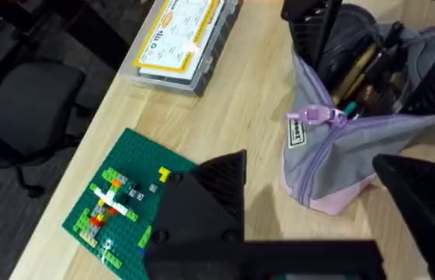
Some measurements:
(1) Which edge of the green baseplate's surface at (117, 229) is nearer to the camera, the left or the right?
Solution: The right edge.
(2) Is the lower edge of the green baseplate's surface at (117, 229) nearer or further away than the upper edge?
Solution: Nearer.
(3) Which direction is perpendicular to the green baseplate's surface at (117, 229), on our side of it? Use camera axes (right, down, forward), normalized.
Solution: (-0.38, -0.39, -0.84)
